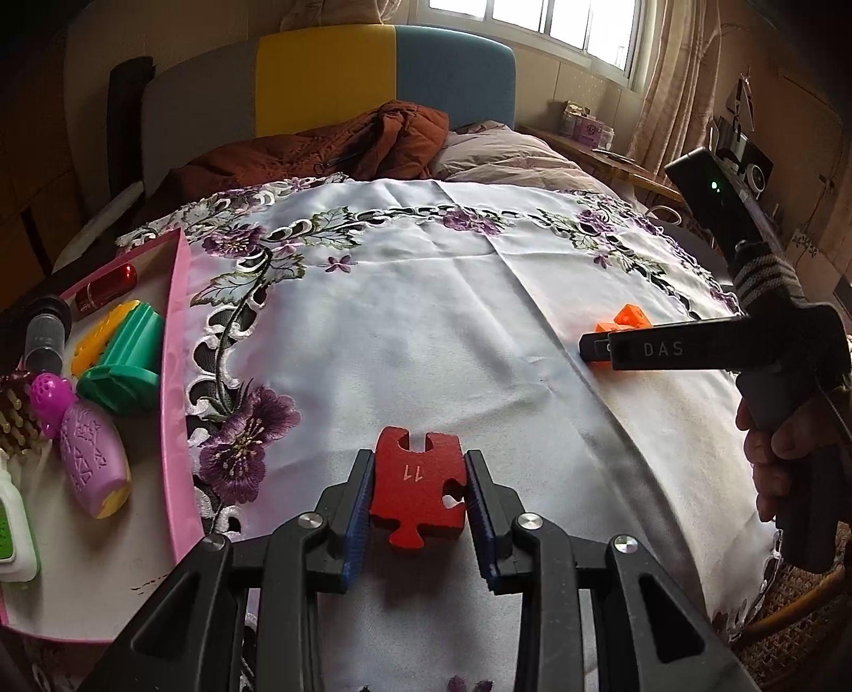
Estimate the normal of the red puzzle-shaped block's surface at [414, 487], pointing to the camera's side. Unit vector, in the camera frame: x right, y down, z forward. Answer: [0.08, -0.78, -0.62]
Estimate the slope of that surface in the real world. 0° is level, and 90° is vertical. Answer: 7°
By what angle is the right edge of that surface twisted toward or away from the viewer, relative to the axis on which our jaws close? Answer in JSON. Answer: {"direction": "away", "degrees": 3}
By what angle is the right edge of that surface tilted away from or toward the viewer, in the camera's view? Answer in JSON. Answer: {"direction": "away", "degrees": 3}
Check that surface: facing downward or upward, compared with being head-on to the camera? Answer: up
